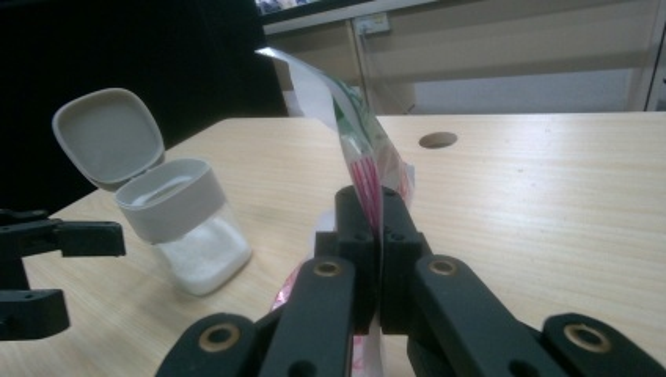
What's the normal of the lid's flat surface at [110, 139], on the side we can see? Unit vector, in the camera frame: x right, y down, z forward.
x=0.81, y=0.13, z=-0.58
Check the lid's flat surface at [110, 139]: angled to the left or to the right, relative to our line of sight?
To the right.
